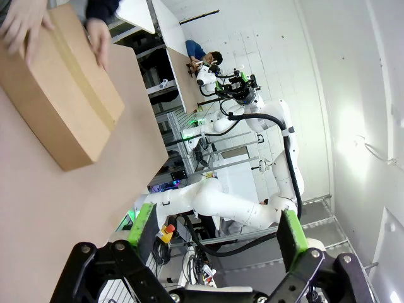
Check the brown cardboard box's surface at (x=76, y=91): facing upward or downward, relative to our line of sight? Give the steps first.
Normal (right, down, forward): [0.94, -0.25, -0.23]
Result: Up
